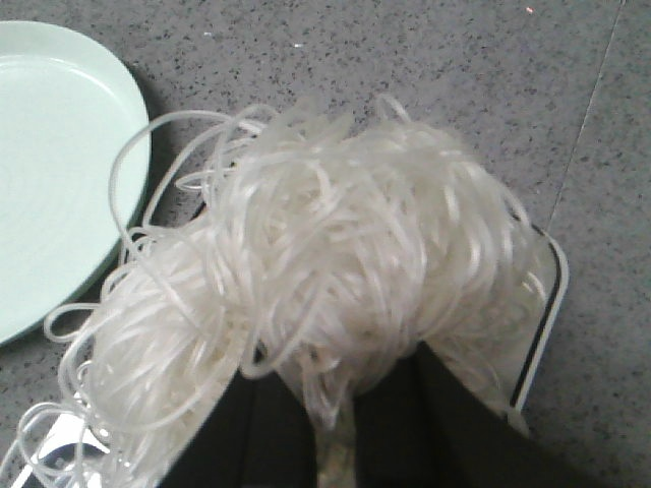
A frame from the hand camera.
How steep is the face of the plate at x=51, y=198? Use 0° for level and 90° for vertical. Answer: 4 degrees
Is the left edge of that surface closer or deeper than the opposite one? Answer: deeper
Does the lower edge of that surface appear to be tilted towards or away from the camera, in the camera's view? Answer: towards the camera
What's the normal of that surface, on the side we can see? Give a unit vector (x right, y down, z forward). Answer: (-0.08, -0.37, -0.93)
